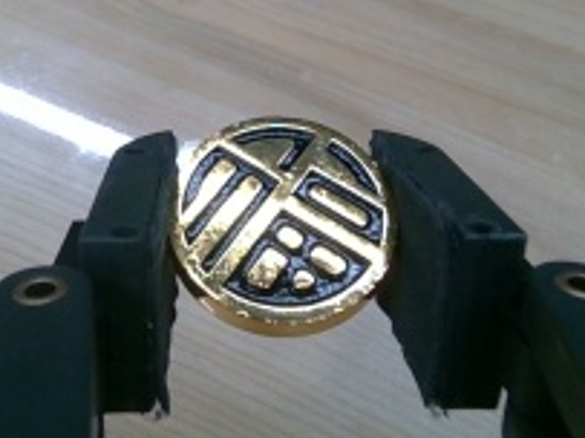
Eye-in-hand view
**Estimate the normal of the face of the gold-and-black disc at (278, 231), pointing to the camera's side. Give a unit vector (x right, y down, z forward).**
(0.05, -0.39, -0.92)

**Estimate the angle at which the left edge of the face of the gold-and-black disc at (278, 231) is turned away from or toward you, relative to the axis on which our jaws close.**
away from me by 4 degrees

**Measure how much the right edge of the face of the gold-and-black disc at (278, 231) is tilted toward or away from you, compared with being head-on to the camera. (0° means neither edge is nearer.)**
away from me by 2 degrees

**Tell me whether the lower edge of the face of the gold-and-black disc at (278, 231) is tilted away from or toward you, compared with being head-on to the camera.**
toward me

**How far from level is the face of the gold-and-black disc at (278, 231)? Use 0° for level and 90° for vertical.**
5 degrees

